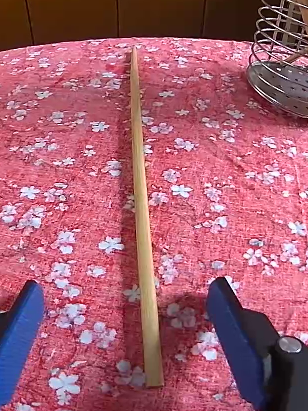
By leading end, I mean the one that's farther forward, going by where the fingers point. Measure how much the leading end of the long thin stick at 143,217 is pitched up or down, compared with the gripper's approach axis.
37 degrees up
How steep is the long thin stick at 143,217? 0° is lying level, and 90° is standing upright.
0 degrees
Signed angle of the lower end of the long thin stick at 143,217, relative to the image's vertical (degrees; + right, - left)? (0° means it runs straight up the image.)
4
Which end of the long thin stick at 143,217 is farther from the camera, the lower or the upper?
Upper
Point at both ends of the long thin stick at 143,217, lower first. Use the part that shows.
152,386 and 130,48
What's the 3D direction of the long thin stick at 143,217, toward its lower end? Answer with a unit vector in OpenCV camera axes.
x=0.07, y=0.79, z=-0.61
